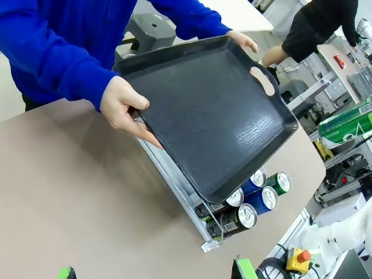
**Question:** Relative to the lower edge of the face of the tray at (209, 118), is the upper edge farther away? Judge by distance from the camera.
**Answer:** Yes.

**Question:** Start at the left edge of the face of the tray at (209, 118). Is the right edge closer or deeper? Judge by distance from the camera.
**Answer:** Deeper.

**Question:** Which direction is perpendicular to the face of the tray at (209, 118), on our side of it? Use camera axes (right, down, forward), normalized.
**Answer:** (0.49, -0.42, -0.77)

